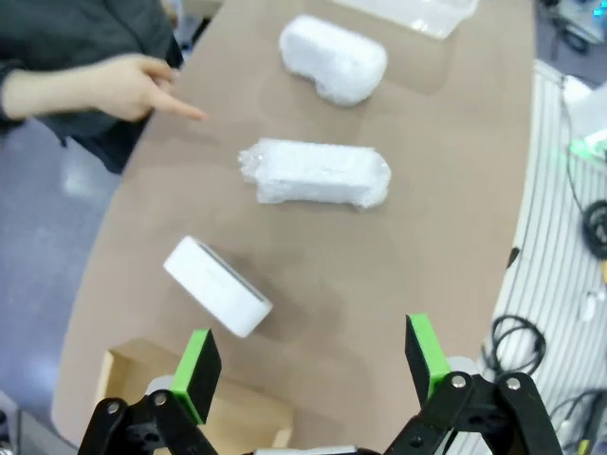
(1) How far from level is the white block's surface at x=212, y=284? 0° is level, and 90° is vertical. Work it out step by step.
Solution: Normal (right, down, forward): x=0.03, y=-0.19, z=-0.98
Up: x=0.00, y=-0.15, z=-0.99
Result: 3 deg
